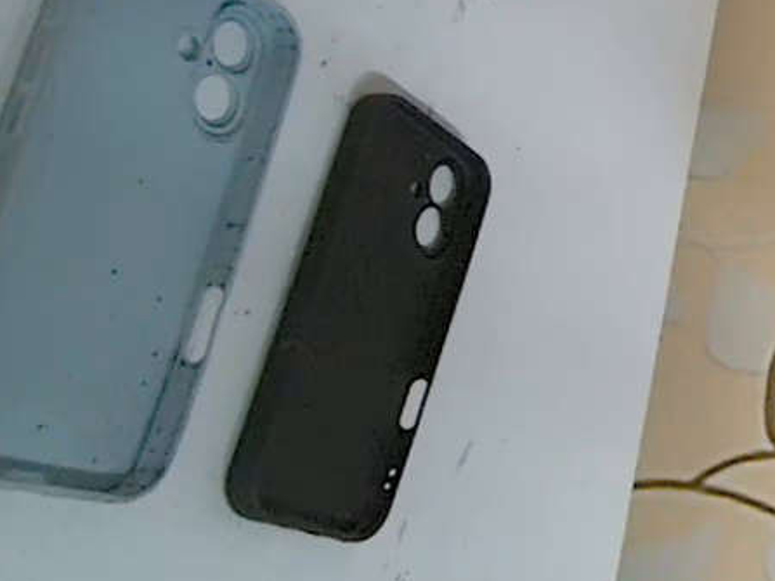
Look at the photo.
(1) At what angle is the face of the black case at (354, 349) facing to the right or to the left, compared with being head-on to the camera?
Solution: 54° to the right
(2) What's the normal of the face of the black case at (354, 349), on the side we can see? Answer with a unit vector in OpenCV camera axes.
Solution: (0.82, 0.08, -0.57)
